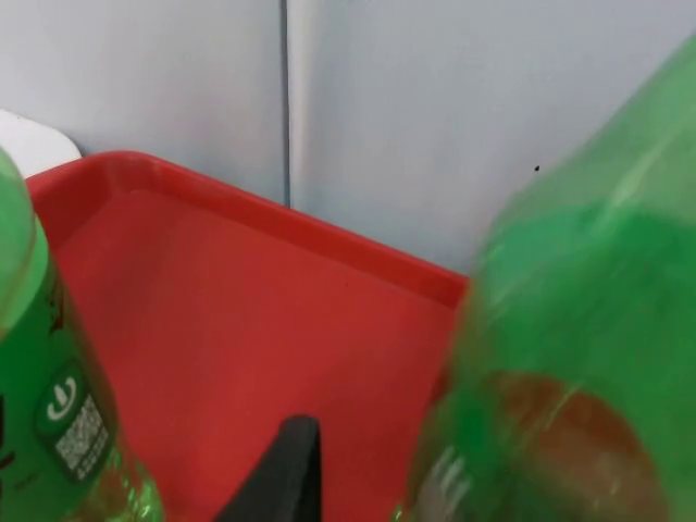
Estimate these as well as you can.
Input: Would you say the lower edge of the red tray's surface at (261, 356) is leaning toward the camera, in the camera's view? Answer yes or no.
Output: yes
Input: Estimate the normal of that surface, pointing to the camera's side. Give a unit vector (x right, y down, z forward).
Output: (0.07, -0.62, -0.78)
